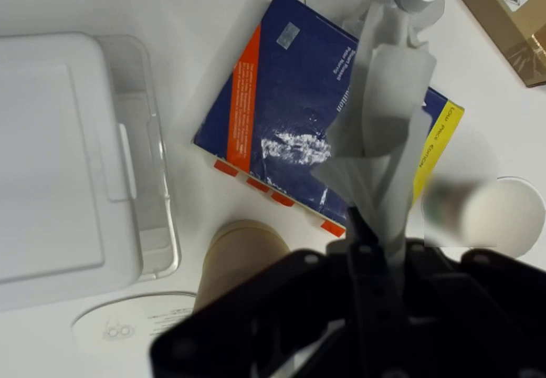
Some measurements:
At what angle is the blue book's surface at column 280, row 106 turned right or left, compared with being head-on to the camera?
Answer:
Right by 7 degrees.
